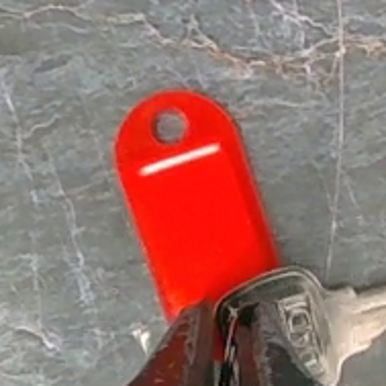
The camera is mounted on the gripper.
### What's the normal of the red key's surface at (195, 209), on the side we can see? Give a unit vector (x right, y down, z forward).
[-0.05, -0.03, -1.00]

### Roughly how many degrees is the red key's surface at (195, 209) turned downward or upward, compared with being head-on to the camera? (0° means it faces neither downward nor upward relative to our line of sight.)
1 deg up

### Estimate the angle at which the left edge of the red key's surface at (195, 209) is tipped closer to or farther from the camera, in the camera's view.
3 deg farther

